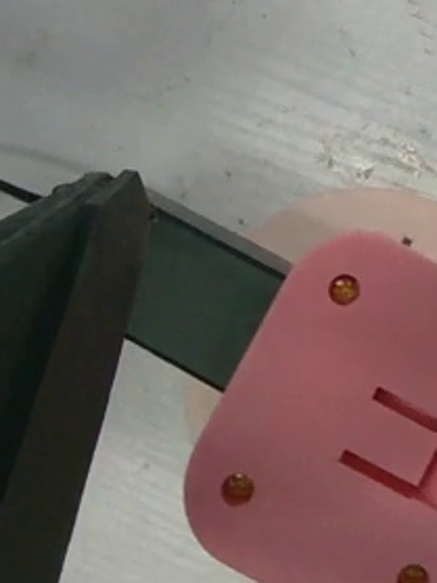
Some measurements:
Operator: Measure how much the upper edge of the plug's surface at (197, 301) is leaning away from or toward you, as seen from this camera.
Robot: 0°
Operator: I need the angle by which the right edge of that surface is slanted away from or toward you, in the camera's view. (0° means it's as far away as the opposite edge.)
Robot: toward me by 17°
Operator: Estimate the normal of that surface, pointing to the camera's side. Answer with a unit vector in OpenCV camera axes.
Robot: x=-0.27, y=-0.01, z=-0.96
